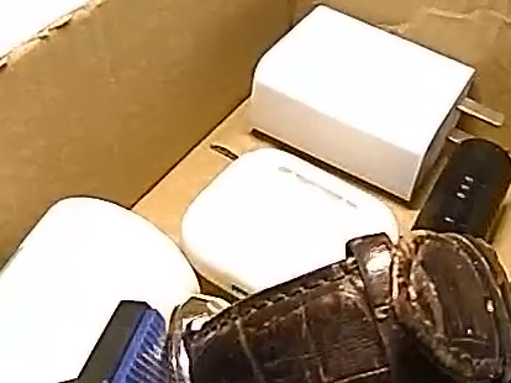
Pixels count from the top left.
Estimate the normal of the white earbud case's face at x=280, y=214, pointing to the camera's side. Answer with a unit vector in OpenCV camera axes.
[0.03, -0.63, -0.78]
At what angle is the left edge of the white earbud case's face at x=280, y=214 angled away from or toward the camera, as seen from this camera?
toward by 4°
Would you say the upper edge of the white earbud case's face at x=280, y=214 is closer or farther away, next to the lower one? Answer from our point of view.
farther away
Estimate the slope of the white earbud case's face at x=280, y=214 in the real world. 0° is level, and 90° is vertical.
4°
